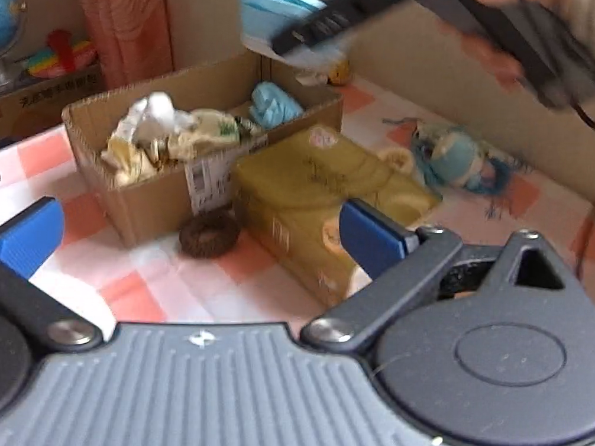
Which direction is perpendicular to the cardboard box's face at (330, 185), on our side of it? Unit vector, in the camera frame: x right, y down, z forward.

(0.04, -0.67, -0.74)

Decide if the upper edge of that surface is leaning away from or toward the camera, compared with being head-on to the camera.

away from the camera

